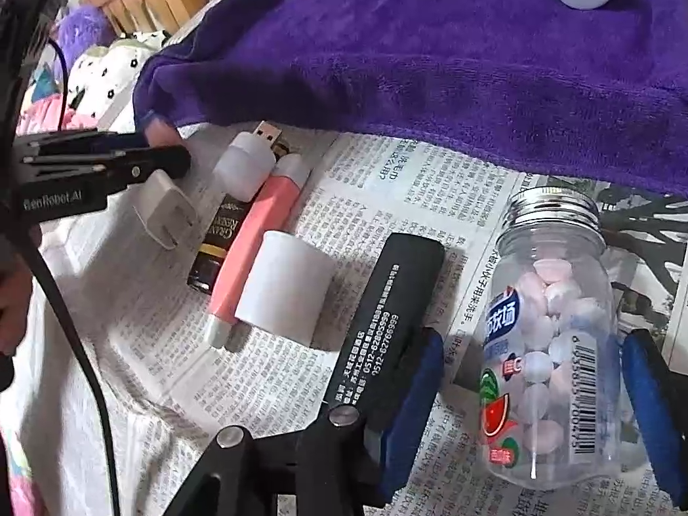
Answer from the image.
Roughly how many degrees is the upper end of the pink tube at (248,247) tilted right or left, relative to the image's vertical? 27 deg right
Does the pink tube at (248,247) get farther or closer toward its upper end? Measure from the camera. Farther
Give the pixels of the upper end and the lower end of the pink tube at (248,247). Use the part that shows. (300,155) and (206,343)
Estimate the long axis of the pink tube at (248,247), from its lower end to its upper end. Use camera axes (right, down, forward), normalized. (0.42, -0.87, 0.27)
